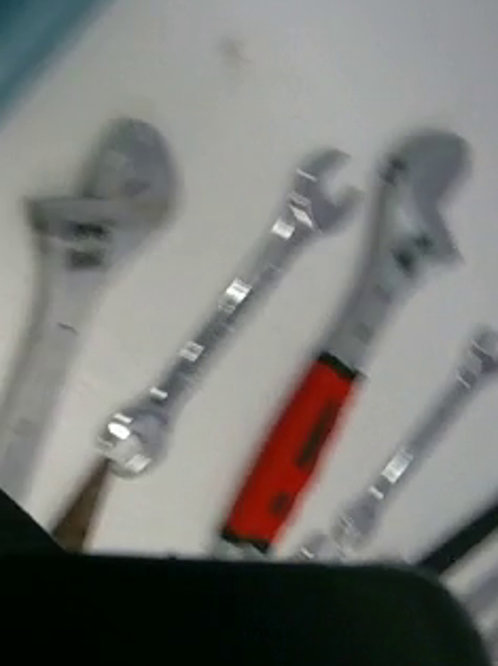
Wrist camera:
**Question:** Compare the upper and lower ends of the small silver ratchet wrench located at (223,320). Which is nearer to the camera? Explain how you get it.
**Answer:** Ends: upper (348,156); lower (109,470)
Axis, lower to upper (right, down, forward): [0.57, -0.79, 0.22]
Result: The lower end

